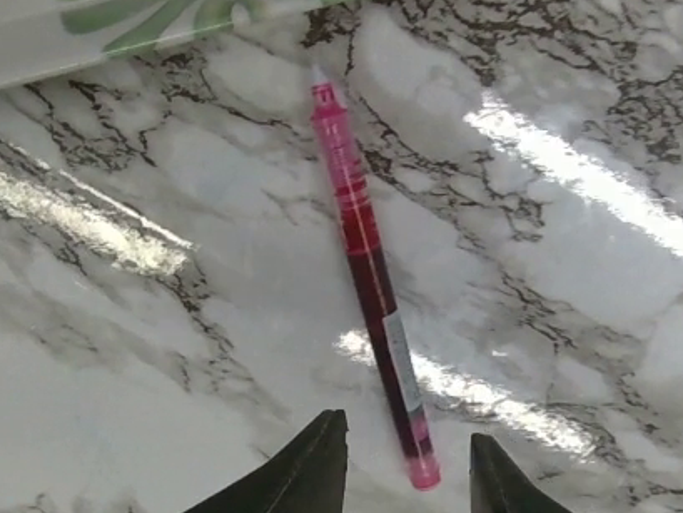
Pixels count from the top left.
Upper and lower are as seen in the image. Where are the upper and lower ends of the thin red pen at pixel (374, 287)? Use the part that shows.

(318, 66) and (425, 489)

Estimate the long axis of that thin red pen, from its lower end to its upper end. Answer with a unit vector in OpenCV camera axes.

x=-0.24, y=-0.92, z=-0.31

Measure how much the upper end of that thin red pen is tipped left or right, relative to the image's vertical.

14 deg left

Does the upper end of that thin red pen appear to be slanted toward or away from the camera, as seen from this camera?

toward

